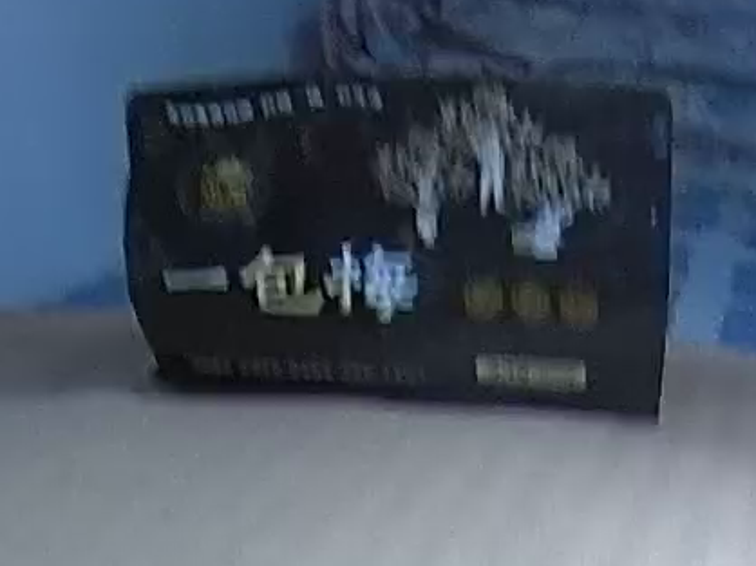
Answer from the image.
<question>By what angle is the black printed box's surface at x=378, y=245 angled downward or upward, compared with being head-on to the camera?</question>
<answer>Up by 3°</answer>
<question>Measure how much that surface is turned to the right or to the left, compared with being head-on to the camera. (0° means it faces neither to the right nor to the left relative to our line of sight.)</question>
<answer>Left by 11°</answer>
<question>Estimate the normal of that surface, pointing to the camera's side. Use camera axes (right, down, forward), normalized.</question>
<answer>(-0.19, -0.01, -0.98)</answer>
